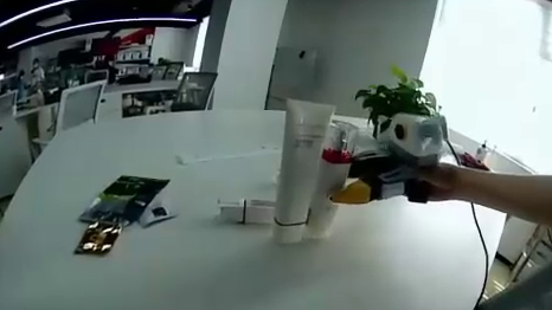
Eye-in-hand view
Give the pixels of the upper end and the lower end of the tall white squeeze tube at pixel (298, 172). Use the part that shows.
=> (312, 101) and (285, 244)
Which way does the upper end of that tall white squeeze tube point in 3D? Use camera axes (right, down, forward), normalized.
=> (0.14, -0.94, -0.30)
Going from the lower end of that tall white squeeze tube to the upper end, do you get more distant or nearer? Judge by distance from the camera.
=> Nearer
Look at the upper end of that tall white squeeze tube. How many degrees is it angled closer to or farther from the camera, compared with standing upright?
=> Farther by 2 degrees
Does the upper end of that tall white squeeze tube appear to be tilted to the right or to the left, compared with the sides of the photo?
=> Right
